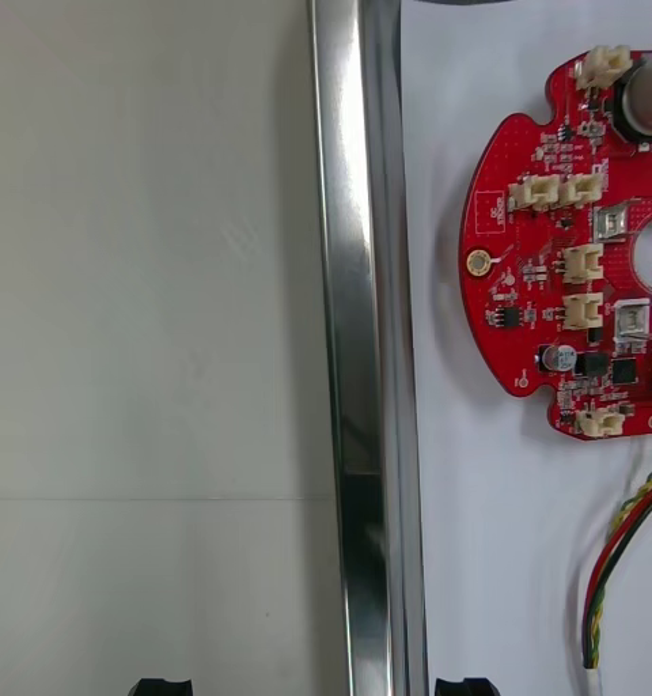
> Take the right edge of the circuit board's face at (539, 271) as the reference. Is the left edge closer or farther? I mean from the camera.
closer
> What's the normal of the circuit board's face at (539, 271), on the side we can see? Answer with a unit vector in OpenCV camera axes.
x=0.16, y=0.01, z=-0.99
